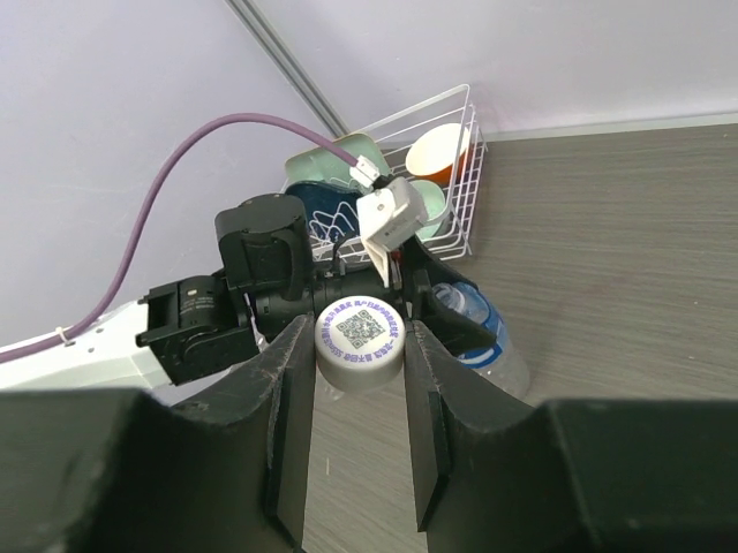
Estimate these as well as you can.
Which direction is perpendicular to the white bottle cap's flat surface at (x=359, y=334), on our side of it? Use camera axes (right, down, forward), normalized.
x=0.03, y=-0.67, z=-0.74

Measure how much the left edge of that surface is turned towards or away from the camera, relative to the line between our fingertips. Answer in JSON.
{"direction": "towards", "degrees": 2}

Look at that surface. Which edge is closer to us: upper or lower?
the lower edge

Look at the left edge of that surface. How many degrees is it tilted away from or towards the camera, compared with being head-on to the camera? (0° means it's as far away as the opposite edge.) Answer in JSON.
{"direction": "towards", "degrees": 1}

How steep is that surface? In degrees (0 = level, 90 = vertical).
34 deg

